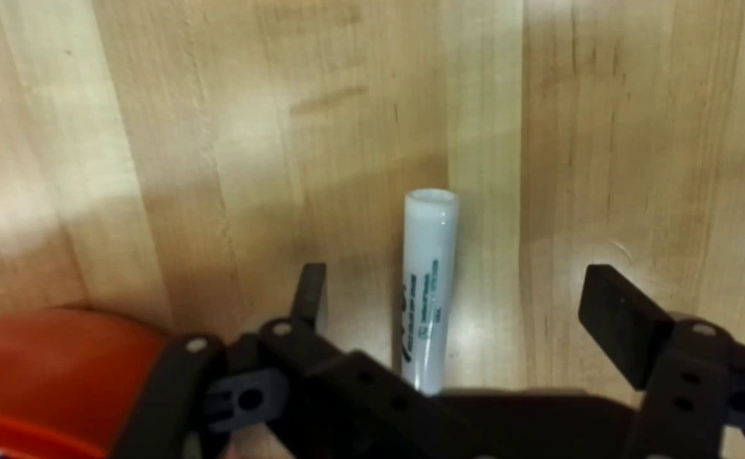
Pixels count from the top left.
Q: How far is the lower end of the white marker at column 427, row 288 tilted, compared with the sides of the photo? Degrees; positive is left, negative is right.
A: 3
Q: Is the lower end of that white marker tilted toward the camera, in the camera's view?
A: No.
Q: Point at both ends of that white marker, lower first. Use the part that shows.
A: column 421, row 393 and column 433, row 188
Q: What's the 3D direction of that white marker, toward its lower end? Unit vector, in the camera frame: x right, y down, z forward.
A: [-0.01, 0.95, 0.31]
